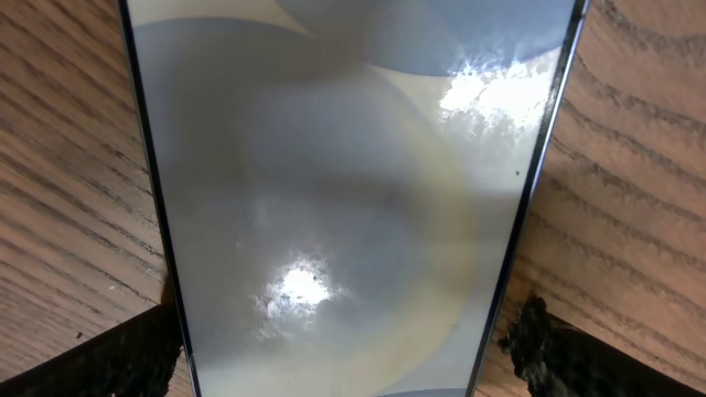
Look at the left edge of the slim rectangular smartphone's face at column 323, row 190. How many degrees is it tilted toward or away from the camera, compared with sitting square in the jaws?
0°.

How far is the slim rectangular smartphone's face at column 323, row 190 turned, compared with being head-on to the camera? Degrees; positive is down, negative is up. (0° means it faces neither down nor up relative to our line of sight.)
23

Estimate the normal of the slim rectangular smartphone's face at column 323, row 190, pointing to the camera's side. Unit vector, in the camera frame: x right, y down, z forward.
[0.00, 0.41, -0.91]

